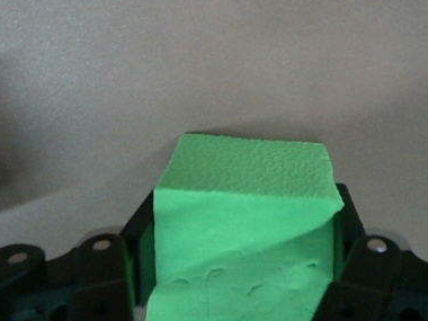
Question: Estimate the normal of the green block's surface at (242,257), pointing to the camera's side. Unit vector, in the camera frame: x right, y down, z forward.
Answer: (-0.06, 0.30, -0.95)

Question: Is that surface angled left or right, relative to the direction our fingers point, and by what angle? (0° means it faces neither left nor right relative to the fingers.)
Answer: 5 deg right

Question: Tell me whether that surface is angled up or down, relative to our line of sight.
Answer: down

